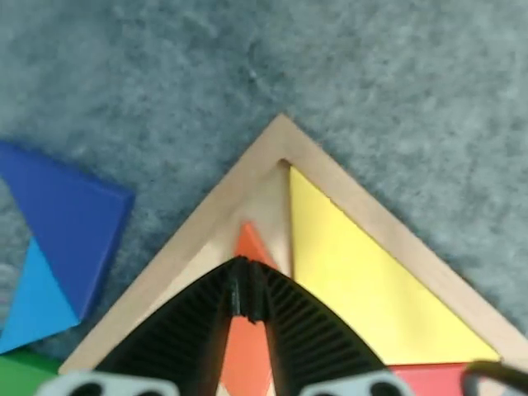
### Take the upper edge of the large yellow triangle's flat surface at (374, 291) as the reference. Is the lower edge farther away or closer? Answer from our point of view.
farther away

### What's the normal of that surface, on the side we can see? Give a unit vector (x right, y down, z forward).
[-0.04, 0.20, -0.98]

